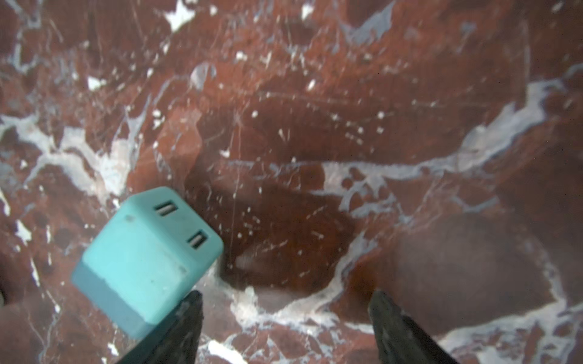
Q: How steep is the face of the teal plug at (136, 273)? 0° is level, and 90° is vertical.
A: 6 deg.
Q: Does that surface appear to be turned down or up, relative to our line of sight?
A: Down.
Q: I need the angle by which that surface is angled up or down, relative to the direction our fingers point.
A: Up by 21 deg.
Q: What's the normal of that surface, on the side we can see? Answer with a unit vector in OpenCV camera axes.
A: (-0.07, 0.09, -0.99)
